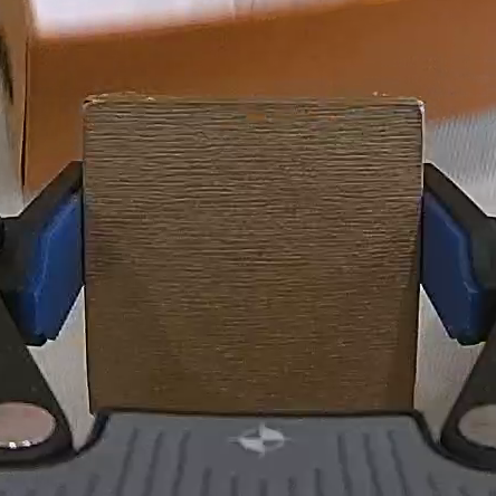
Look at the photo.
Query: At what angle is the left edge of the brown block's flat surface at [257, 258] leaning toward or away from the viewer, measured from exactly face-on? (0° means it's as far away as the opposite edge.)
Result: 1° away from the viewer
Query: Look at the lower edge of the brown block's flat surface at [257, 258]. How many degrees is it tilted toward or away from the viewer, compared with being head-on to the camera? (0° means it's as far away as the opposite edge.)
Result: 13° away from the viewer
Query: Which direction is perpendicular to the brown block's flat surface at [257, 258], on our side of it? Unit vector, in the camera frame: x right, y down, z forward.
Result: [-0.03, 0.22, -0.98]
